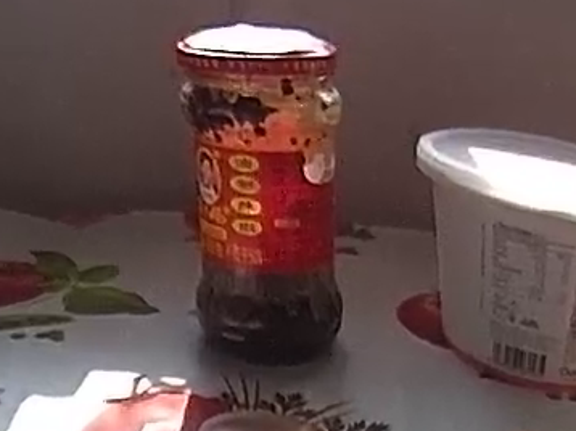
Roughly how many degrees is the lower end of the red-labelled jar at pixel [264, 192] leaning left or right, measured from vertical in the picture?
4 degrees right.
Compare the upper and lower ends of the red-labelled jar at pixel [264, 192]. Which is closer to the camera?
Upper.
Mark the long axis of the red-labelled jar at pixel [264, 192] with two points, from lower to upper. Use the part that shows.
[271, 362] and [247, 24]
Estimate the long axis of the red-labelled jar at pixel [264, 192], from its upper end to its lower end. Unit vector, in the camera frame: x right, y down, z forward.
[0.01, 0.95, 0.30]
